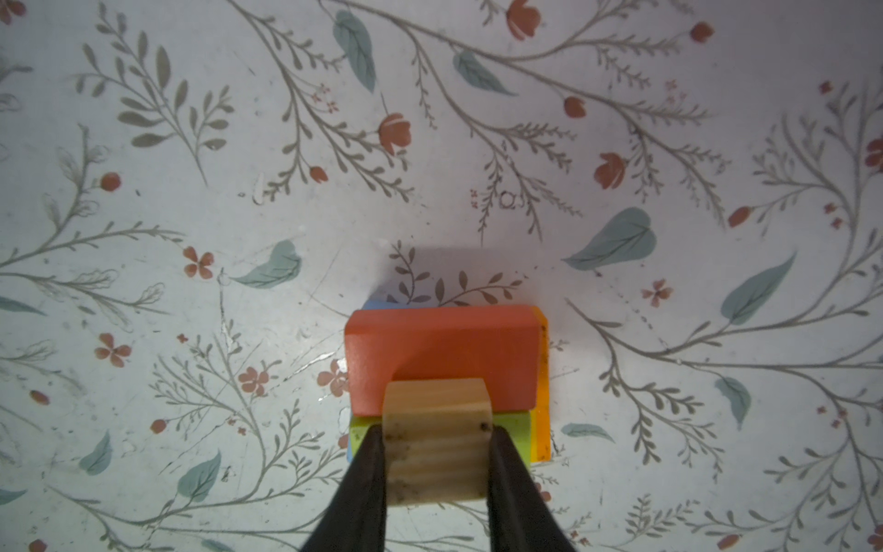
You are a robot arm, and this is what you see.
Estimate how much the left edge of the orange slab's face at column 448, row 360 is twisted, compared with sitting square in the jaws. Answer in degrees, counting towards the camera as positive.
0
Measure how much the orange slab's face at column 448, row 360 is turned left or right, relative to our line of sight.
Right by 3°
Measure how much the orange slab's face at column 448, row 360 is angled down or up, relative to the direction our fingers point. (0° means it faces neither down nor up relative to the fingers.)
Up by 13°
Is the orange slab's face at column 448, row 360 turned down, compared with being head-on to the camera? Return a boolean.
True
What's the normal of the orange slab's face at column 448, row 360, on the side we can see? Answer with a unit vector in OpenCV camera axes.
(0.02, 0.27, -0.96)
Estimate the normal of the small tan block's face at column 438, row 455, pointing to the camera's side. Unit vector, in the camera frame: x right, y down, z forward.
(0.06, 0.23, -0.97)
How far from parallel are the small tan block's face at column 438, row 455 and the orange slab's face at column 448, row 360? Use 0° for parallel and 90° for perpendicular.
3°
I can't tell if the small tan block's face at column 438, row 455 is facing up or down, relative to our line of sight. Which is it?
Down
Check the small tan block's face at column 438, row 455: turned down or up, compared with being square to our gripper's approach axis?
Up
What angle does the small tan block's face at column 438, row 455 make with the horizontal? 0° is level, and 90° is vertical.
4°
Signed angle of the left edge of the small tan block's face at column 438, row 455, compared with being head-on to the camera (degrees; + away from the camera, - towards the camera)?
-4
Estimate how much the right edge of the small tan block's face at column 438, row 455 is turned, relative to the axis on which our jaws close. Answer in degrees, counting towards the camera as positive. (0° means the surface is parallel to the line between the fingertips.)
-2
